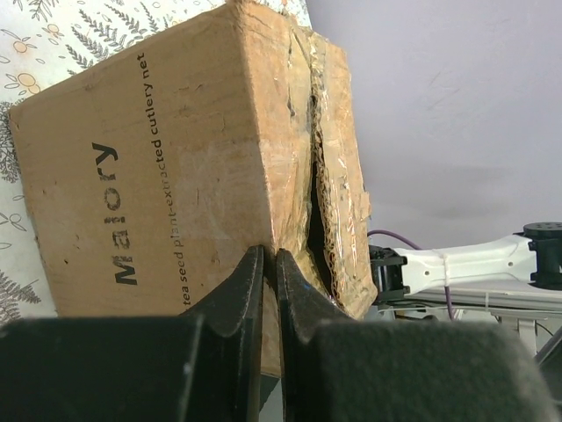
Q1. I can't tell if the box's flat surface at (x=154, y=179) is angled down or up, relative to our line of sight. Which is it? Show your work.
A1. Normal (right, down, forward): (-0.50, 0.23, -0.83)
Result: Down.

